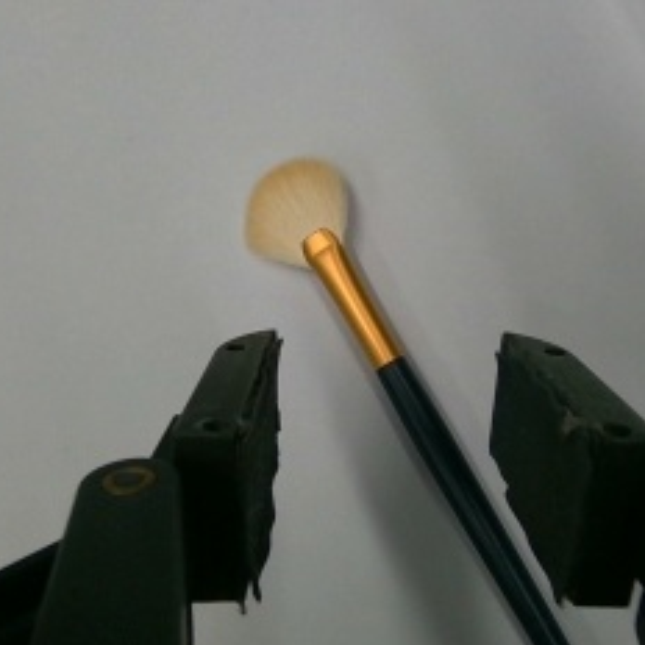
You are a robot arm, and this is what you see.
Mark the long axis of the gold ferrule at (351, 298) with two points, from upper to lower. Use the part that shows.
(313, 233) and (389, 361)

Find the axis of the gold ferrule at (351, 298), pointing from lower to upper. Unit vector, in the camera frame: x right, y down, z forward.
(-0.48, -0.85, 0.22)

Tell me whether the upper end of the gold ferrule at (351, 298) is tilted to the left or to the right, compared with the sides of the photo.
To the left.

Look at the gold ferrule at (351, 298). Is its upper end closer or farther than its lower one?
Farther.

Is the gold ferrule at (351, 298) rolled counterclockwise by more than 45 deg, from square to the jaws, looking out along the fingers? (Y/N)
N

